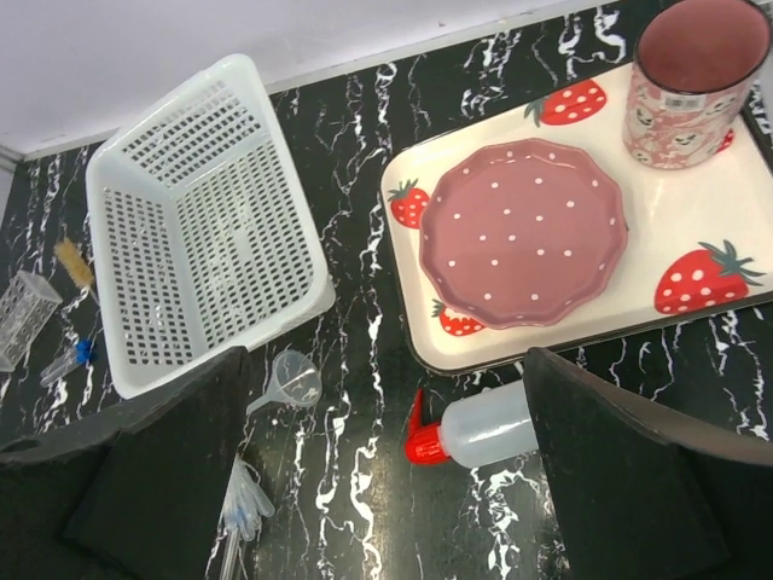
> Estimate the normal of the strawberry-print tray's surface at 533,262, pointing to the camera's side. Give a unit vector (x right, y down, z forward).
(-0.32, -0.30, -0.90)
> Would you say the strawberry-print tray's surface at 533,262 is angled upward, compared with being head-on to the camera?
Yes
